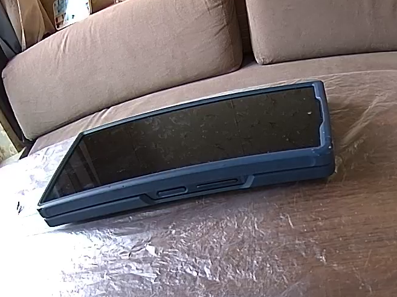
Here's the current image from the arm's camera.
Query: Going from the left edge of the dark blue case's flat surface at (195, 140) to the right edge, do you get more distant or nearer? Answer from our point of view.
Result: nearer
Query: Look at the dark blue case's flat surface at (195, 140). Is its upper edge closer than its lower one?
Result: no
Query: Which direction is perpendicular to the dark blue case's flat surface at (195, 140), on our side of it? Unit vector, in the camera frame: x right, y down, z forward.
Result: (-0.31, -0.77, -0.56)
